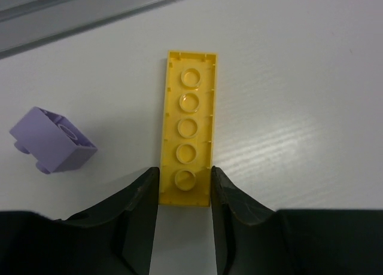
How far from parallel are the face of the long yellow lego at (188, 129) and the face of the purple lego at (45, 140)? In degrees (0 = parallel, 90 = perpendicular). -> 2 deg.
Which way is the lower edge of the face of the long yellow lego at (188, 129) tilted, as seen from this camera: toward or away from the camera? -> Toward.
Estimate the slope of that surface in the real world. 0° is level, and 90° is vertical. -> 1 deg.
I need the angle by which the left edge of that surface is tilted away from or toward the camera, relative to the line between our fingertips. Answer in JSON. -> {"direction": "toward", "degrees": 3}
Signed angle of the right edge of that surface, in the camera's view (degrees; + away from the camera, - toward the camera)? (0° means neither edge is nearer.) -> 1
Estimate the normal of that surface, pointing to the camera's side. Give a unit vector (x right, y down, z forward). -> [0.04, -0.12, -0.99]
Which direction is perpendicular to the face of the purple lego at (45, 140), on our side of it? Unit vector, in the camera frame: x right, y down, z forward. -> [0.06, -0.11, -0.99]
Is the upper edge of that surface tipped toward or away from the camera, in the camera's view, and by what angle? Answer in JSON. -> {"direction": "away", "degrees": 6}
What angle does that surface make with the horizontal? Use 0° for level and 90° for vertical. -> 1 deg.
